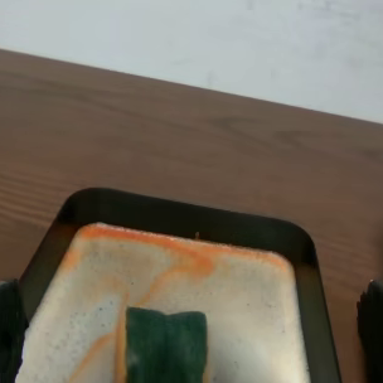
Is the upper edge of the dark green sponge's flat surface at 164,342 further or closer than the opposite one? further
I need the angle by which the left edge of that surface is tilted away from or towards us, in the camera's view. 6° towards
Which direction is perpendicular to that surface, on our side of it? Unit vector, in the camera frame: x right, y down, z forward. [0.14, -0.73, -0.67]
